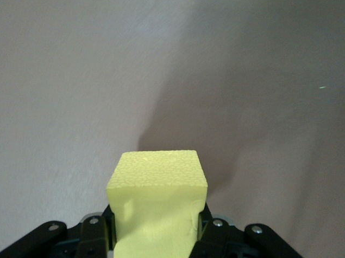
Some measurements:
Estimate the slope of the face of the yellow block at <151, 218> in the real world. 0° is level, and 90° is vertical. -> 5 degrees.
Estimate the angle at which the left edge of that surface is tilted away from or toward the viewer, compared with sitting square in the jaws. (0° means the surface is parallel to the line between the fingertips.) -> 3 degrees toward the viewer.
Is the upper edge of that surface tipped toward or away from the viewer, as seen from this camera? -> Toward the viewer.
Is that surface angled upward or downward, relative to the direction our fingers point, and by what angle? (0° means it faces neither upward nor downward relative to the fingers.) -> 7 degrees downward.
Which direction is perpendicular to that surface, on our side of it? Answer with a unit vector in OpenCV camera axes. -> (0.05, 0.20, -0.98)
